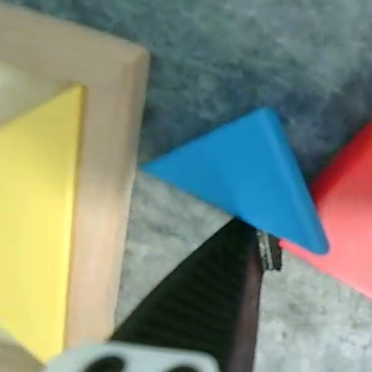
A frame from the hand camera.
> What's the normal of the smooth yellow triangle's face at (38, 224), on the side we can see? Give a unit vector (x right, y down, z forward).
[-0.27, 0.54, -0.80]
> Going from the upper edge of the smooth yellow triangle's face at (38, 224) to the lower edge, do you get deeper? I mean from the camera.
yes
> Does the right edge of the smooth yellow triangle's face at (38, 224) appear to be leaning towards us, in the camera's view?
yes
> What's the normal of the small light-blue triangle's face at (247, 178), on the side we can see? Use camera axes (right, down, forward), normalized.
[-0.45, 0.44, -0.78]
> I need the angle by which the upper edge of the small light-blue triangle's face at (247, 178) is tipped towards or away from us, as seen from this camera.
27 deg towards us
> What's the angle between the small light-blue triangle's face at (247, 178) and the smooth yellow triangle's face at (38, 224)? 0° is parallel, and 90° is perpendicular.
12 deg
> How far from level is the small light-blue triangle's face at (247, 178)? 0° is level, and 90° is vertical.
10 deg
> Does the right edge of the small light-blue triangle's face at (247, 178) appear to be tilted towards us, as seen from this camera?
yes
